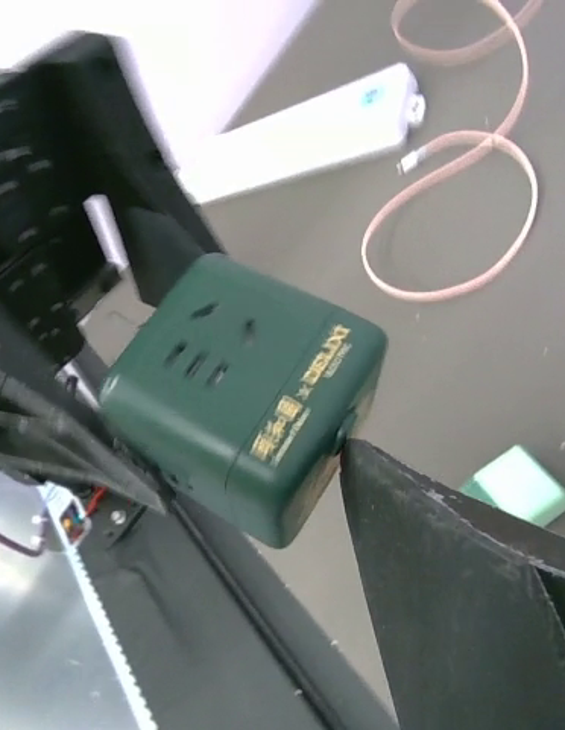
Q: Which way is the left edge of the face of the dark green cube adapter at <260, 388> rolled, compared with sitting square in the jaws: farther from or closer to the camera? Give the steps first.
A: Normal (right, down, forward): (-0.06, -0.49, -0.87)
Line between the fingertips: (0.98, 0.01, 0.19)
Result: farther from the camera
